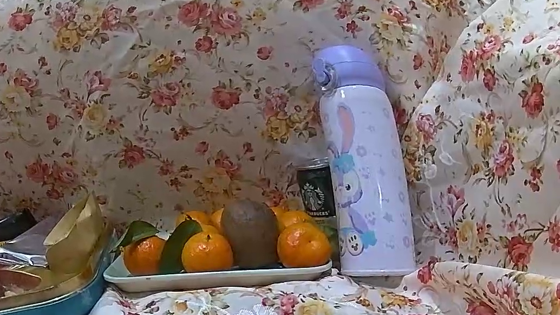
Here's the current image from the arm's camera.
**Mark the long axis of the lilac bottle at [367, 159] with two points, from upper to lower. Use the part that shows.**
[338, 45] and [382, 275]

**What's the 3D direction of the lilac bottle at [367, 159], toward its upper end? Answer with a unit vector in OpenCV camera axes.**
[-0.13, -0.96, 0.25]

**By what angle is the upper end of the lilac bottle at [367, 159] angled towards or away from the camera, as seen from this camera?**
away by 14 degrees

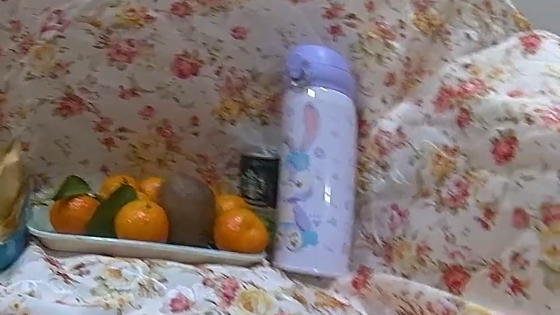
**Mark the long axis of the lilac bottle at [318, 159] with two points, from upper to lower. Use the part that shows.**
[318, 45] and [307, 274]

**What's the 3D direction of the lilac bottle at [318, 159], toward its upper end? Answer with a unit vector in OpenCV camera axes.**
[0.09, -0.97, 0.20]

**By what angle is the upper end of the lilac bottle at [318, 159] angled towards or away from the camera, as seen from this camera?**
away by 13 degrees

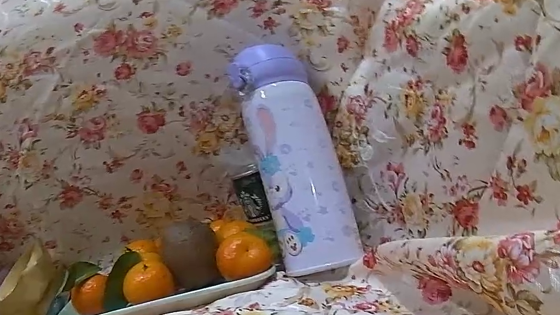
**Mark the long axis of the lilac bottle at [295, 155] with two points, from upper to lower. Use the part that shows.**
[256, 45] and [326, 270]

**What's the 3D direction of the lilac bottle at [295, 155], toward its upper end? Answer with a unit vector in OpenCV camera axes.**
[-0.26, -0.93, 0.25]

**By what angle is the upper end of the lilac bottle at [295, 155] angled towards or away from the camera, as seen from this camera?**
away by 15 degrees

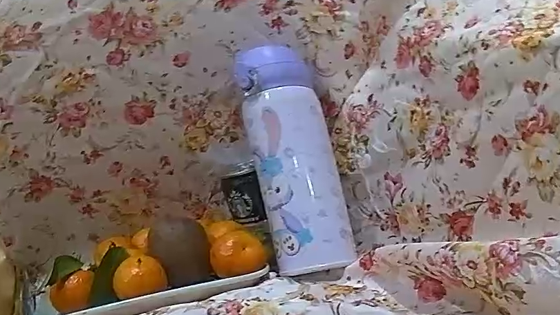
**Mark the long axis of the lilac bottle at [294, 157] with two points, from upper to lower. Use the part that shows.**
[267, 44] and [316, 272]

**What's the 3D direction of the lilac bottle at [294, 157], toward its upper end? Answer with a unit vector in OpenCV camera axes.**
[-0.18, -0.96, 0.21]

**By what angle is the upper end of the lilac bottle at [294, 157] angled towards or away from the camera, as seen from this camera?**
away by 13 degrees

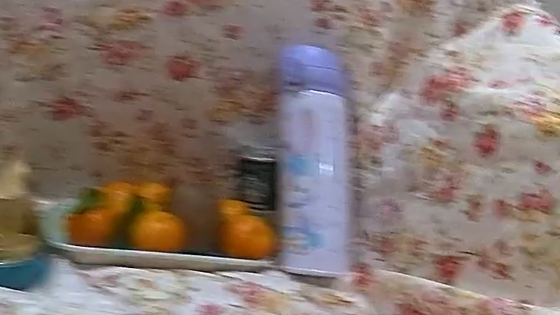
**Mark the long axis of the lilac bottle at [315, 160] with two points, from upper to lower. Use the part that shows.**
[307, 45] and [313, 275]

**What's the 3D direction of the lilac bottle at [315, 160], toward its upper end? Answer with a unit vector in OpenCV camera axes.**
[0.02, -0.99, 0.15]

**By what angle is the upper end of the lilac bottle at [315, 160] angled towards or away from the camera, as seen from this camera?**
away by 9 degrees

